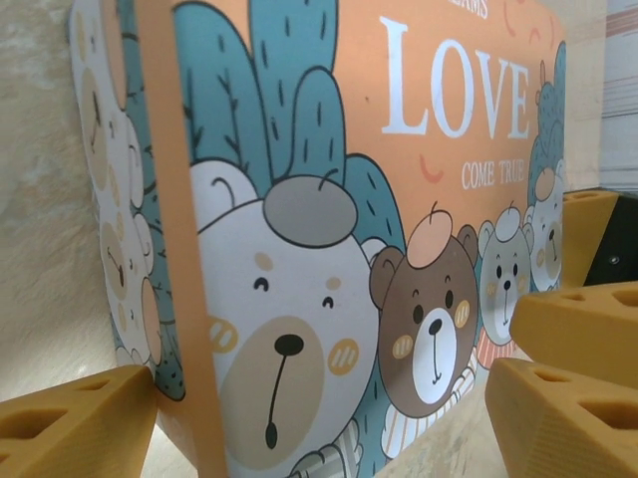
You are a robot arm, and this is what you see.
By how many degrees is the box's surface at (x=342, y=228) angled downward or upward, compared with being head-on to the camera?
Down by 8°
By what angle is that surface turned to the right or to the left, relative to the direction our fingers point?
Right by 42°
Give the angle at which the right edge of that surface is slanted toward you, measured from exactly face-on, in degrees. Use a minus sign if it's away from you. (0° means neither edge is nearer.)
-44
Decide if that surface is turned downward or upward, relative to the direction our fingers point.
Up
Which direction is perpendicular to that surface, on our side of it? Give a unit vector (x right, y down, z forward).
x=0.64, y=0.12, z=-0.76
